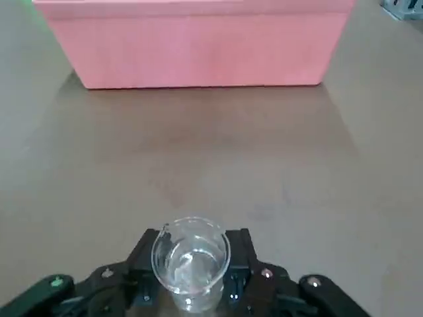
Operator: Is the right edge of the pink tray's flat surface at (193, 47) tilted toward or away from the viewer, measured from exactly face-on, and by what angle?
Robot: 4° toward
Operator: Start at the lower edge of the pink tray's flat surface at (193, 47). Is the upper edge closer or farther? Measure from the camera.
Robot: Closer
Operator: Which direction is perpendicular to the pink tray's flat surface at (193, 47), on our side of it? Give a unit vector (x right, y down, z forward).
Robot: x=-0.01, y=0.80, z=-0.59
